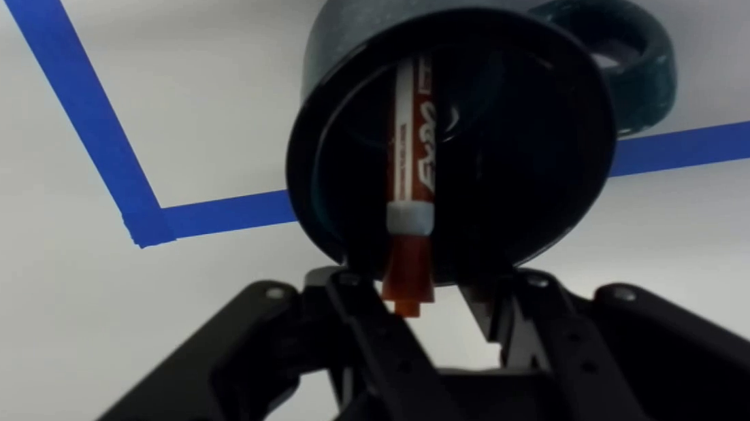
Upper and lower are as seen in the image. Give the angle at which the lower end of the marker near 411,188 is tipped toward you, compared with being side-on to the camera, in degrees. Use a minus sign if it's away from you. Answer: 8
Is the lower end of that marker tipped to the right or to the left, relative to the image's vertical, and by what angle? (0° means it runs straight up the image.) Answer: to the left by 1°
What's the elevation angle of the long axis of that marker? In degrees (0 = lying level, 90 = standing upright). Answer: 44°
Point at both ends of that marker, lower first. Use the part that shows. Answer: 408,317 and 414,56
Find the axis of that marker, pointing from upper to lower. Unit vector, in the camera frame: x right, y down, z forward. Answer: x=-0.03, y=1.00, z=-0.09
